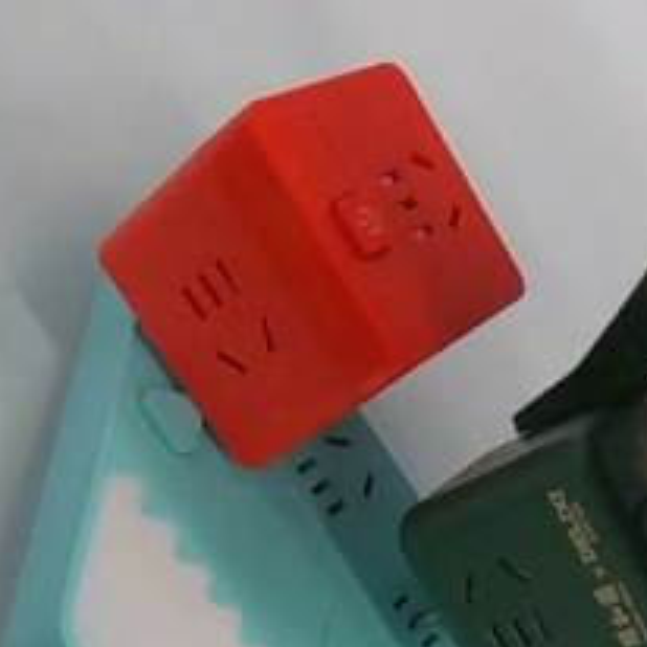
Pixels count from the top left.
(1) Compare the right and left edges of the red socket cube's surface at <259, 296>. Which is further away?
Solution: left
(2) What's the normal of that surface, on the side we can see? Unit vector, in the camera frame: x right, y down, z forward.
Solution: x=-0.53, y=0.30, z=-0.79
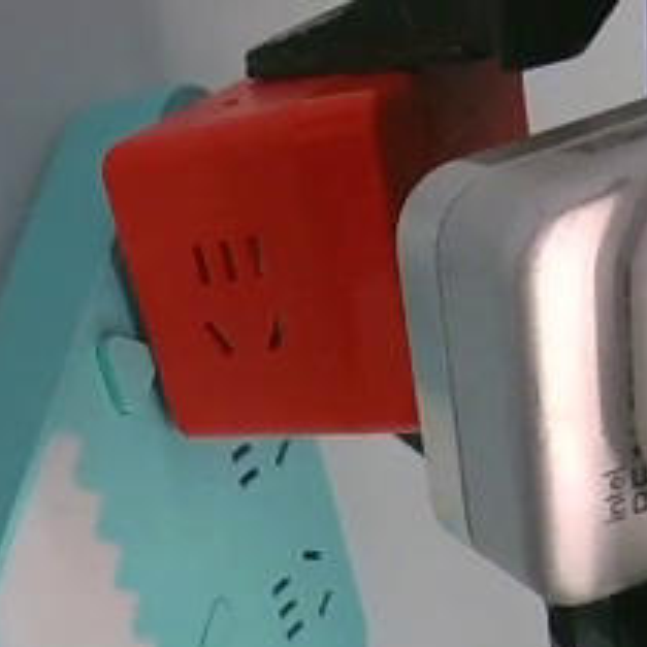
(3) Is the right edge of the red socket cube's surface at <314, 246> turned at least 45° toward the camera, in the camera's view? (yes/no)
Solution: no
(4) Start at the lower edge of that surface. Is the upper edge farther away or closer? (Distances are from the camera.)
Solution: closer
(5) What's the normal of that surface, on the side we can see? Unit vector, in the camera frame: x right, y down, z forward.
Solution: x=-0.46, y=0.35, z=-0.82
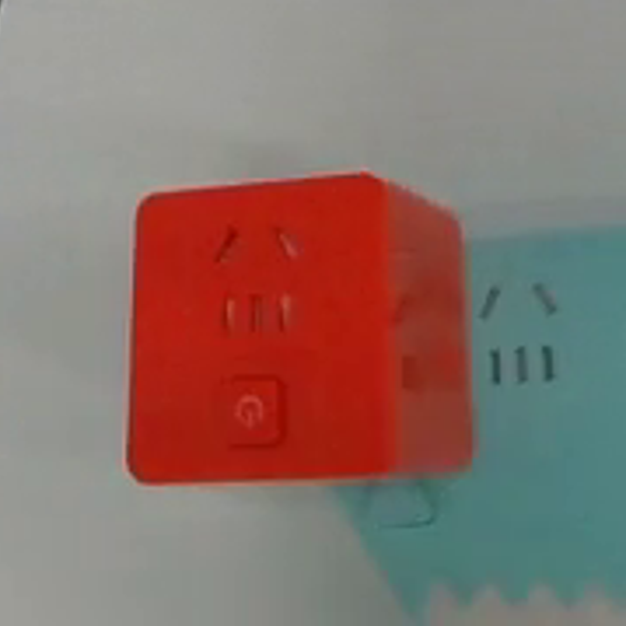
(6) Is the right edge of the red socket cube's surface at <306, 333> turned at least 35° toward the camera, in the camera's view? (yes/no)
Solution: no
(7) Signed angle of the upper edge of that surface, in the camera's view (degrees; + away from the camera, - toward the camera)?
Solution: 3
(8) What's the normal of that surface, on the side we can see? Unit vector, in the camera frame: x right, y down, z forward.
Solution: x=-0.35, y=-0.07, z=-0.93
